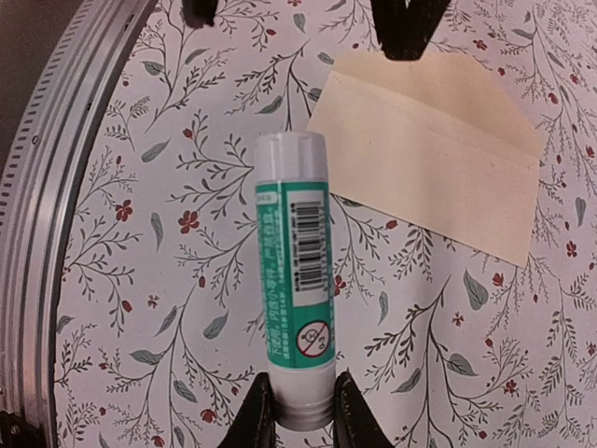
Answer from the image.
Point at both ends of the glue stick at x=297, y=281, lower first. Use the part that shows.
x=303, y=431 and x=292, y=132
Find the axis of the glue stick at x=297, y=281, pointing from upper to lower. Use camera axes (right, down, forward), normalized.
[0.04, 1.00, 0.04]
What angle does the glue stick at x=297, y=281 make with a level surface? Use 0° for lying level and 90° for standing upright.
13°
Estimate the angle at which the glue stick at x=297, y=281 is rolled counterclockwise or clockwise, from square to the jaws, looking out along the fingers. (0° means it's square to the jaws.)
counterclockwise by 1°
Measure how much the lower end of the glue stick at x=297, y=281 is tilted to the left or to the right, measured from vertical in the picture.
to the right by 2°
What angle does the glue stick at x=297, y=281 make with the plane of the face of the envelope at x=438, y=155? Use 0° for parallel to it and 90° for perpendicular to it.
14°
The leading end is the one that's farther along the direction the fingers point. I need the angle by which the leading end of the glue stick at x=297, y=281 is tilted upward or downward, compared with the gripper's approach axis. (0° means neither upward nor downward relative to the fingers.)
upward by 67°
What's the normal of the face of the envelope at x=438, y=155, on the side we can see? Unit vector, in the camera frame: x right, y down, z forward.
[-0.02, -0.20, -0.98]
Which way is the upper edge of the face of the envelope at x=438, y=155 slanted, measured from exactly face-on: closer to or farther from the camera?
farther from the camera
